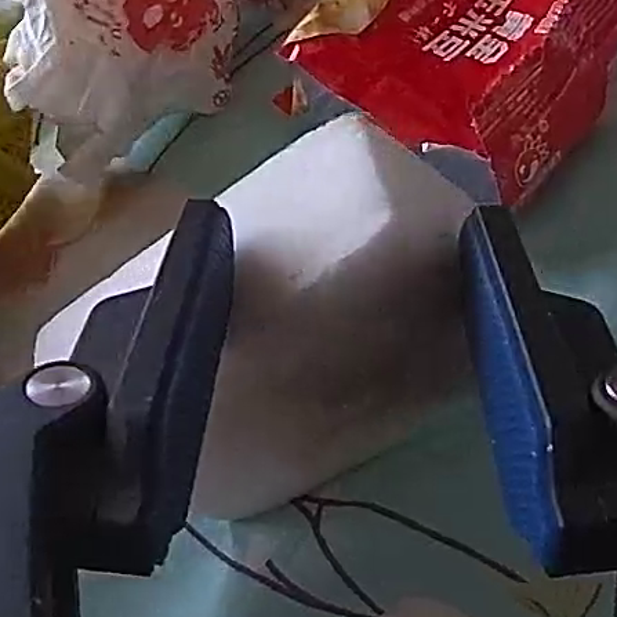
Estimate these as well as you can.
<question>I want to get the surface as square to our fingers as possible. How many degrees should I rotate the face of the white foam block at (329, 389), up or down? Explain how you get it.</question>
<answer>Normal (right, down, forward): x=0.11, y=0.71, z=-0.70
Fingers: x=0.03, y=-0.58, z=0.82
Result: Turn it up by 10 deg</answer>
